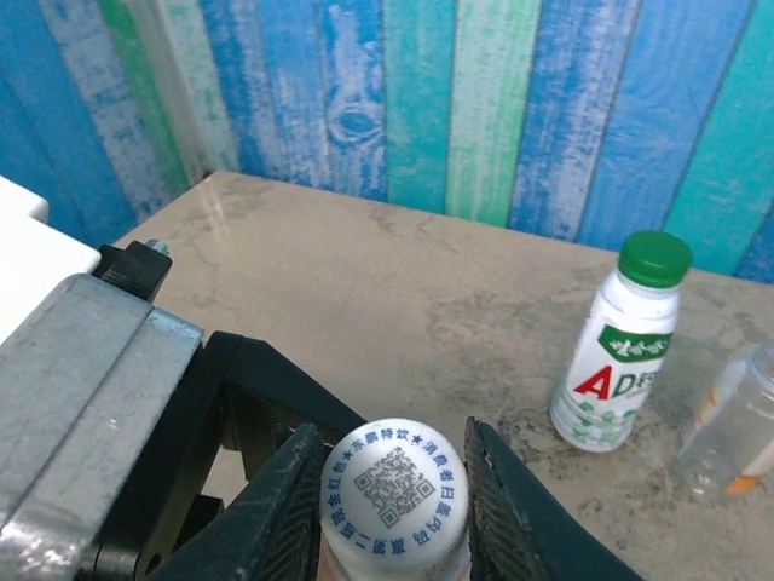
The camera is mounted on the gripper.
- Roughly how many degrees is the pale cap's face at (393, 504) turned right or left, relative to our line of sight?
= 0°
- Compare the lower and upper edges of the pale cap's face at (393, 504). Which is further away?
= upper
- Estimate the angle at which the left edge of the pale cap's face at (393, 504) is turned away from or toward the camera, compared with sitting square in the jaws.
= 1° toward
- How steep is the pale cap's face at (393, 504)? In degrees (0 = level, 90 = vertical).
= 8°
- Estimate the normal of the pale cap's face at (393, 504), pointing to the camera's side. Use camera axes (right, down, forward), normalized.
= x=-0.01, y=-0.64, z=-0.76
